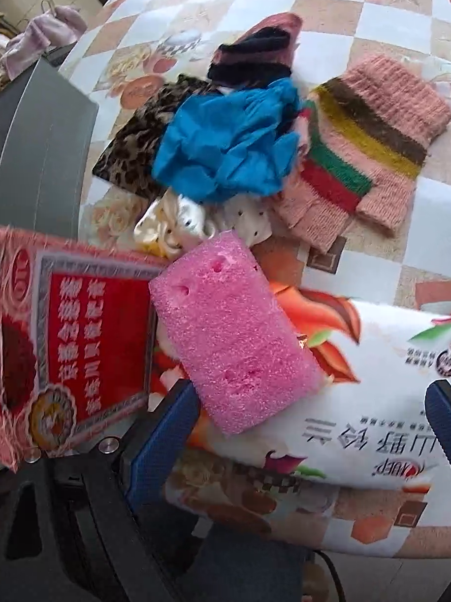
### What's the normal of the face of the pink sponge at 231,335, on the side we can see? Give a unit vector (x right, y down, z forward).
(-0.24, -0.10, -0.97)

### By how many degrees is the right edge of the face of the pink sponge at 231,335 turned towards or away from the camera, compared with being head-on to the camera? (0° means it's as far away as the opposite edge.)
13 deg towards the camera

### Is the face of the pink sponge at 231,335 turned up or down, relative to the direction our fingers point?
up

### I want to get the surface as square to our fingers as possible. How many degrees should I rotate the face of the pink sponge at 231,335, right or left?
turn it 2 deg left

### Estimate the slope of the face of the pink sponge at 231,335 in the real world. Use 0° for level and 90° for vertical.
9 deg

